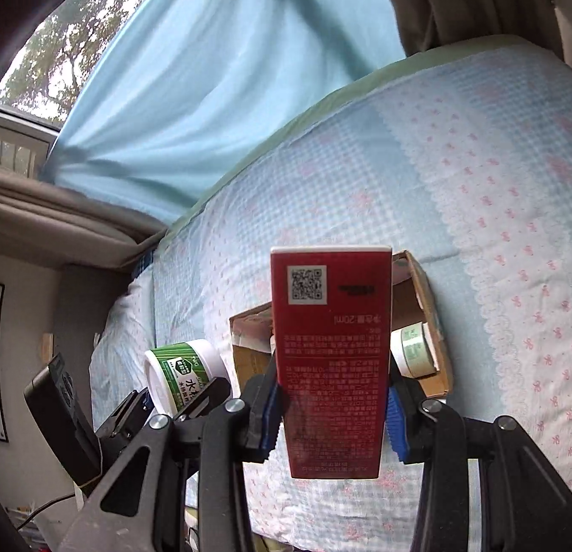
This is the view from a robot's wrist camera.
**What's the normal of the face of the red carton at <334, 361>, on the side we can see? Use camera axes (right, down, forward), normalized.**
[-0.20, 0.11, -0.97]

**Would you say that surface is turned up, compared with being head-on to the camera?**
Nope

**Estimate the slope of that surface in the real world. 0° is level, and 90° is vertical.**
34 degrees

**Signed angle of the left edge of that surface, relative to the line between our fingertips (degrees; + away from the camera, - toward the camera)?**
2

